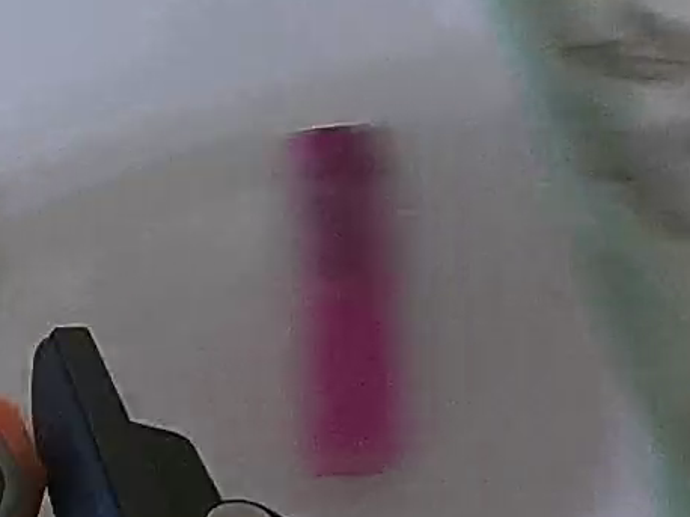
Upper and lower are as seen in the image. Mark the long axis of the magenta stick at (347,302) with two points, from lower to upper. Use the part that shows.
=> (350,479) and (332,124)
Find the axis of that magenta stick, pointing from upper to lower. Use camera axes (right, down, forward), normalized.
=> [0.08, 0.94, -0.34]
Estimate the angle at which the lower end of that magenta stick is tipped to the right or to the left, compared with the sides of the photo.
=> to the right by 3°
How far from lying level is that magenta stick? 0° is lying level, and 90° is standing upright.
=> 2°
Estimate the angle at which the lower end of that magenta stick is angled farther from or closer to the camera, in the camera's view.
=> closer to the camera by 18°
